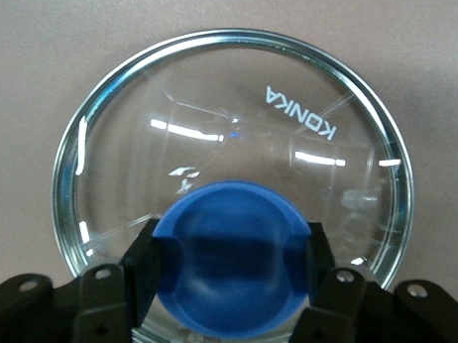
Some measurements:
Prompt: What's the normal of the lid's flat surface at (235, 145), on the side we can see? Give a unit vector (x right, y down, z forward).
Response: x=-0.09, y=0.29, z=-0.95

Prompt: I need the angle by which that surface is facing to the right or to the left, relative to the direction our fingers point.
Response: Left by 1°.

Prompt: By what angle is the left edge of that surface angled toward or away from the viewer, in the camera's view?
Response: Away by 4°.

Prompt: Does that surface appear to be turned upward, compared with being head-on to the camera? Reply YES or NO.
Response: NO

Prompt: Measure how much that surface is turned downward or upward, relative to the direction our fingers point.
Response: Down by 3°.

